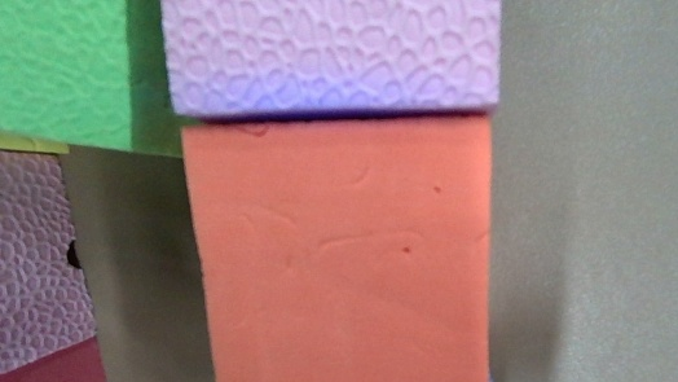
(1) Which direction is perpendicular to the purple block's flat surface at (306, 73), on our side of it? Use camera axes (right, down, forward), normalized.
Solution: (-0.22, 0.01, -0.98)
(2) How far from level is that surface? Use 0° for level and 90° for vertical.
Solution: 1 degree
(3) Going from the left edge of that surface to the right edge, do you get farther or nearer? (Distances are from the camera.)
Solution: nearer
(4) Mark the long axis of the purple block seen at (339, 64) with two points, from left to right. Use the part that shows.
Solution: (165, 61) and (499, 69)
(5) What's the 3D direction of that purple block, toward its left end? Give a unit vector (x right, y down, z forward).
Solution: (-0.98, -0.02, 0.21)
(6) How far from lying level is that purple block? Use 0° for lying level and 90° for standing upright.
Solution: 2 degrees
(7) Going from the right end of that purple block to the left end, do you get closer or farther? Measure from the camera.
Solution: farther
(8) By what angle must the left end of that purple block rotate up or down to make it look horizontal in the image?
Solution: turn it 1 degree down
